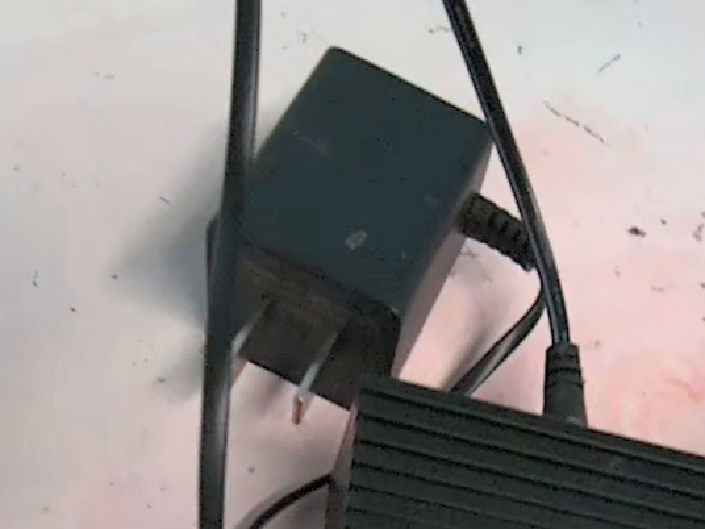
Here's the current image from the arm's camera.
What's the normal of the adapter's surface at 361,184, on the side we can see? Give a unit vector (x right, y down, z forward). x=0.13, y=-0.71, z=-0.69
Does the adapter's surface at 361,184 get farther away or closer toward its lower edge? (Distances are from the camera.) closer
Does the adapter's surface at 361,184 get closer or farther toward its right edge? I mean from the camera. farther
